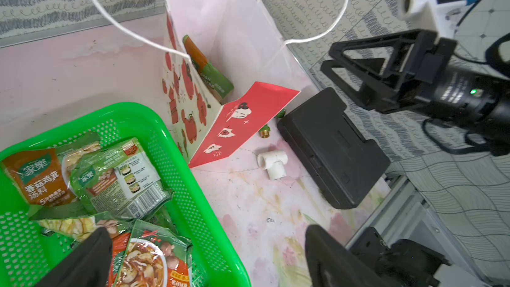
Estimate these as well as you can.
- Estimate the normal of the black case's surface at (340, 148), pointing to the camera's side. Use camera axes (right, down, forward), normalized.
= x=0.44, y=-0.31, z=-0.84
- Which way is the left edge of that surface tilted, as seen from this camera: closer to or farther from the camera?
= closer to the camera
